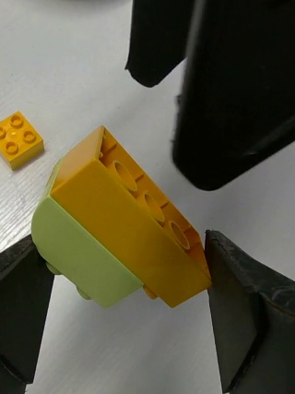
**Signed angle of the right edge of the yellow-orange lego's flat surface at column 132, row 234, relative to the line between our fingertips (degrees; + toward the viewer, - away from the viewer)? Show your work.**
Normal (right, down, forward): [0.08, 0.44, -0.89]
Line between the fingertips: [1.00, 0.00, 0.00]
Result: -4

